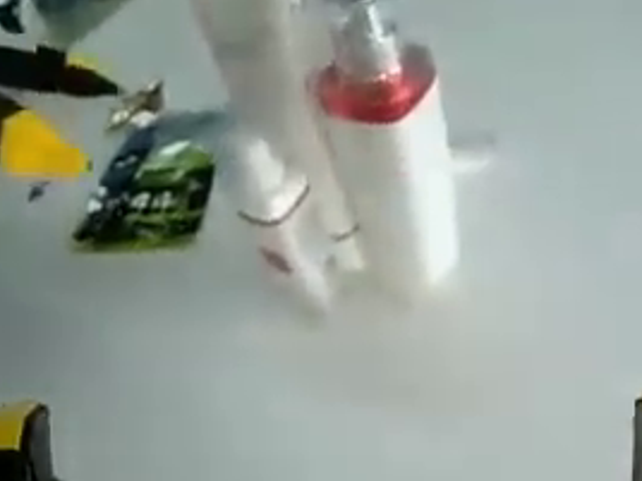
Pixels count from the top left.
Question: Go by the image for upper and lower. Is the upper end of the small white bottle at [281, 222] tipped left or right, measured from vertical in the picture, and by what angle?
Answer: 25 degrees left

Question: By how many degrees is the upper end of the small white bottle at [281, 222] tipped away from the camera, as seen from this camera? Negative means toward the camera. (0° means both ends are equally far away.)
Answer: -41

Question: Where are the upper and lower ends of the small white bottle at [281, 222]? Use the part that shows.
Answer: [239, 132] and [324, 311]

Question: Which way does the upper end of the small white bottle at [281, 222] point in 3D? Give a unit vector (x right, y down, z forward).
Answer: [-0.28, -0.68, -0.67]

